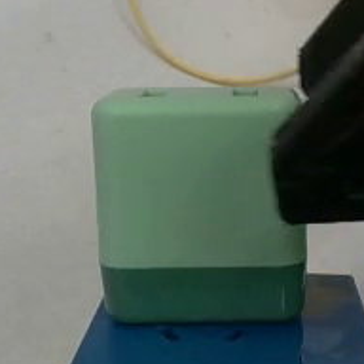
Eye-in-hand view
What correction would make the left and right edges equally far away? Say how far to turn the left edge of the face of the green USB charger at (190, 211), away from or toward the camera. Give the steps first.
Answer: Normal (right, down, forward): [-0.06, 0.21, -0.97]
Result: Turn it 3° toward the camera
